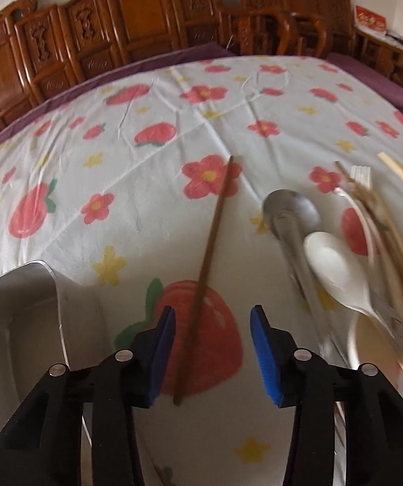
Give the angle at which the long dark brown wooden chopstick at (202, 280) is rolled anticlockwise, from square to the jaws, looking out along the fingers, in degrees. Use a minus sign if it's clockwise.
-14
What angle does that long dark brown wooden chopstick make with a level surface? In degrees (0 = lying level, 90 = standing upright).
0°.
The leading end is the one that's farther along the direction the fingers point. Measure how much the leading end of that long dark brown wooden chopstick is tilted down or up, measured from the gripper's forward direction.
50° up.
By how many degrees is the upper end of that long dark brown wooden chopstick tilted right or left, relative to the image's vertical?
13° right.
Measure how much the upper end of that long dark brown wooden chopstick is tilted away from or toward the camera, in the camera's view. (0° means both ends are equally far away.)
24° away.
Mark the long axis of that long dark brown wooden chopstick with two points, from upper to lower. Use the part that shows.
(231, 155) and (175, 405)
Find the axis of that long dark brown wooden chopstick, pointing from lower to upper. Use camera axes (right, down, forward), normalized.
x=0.22, y=-0.87, z=0.44
